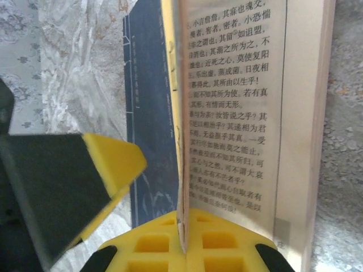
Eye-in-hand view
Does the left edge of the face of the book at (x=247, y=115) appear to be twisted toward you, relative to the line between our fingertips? no
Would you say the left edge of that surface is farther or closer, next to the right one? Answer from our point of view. farther
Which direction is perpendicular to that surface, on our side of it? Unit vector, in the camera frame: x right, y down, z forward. (-0.66, 0.11, -0.74)
